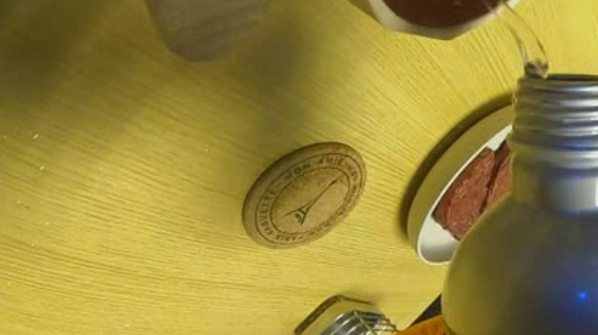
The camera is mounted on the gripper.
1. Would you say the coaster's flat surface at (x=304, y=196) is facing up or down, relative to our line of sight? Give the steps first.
Normal (right, down, forward): x=0.53, y=0.52, z=-0.67
Result: down
